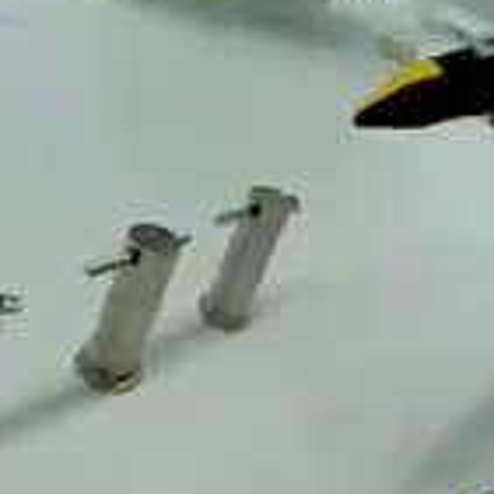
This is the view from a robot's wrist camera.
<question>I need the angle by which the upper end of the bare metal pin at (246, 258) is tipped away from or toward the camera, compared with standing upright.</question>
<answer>Away by 4°.</answer>
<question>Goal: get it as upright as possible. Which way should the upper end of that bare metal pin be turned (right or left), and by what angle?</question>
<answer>Turn it right by 2°.</answer>
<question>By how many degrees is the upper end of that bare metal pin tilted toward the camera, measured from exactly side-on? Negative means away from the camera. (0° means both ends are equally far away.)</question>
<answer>25</answer>
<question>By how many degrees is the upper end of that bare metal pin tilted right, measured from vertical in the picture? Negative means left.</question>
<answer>21</answer>
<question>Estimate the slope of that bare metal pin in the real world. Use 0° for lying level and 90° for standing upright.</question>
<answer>86°.</answer>
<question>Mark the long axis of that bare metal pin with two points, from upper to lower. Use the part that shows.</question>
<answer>(272, 187) and (218, 328)</answer>
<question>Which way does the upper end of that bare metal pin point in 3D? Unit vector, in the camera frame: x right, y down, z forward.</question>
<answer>(0.33, -0.85, -0.41)</answer>
